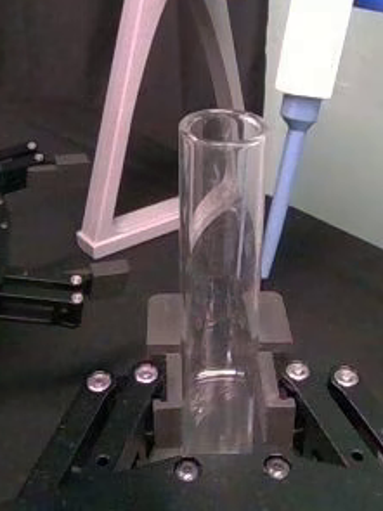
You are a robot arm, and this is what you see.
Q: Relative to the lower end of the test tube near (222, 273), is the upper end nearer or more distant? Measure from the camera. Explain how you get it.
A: Ends: upper (229, 109); lower (215, 455)
Axis, lower to upper (right, down, forward): [0.02, -0.87, -0.49]
Result: nearer
